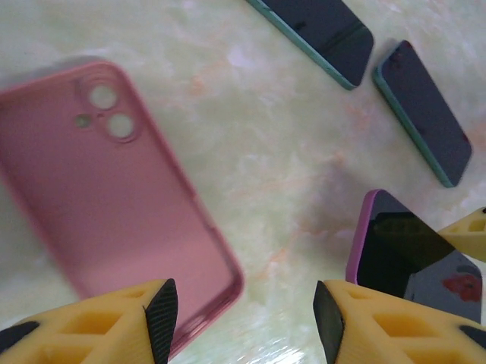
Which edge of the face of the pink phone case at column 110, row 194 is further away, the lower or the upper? upper
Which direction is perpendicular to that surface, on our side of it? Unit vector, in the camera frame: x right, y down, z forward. [0.46, -0.19, -0.87]
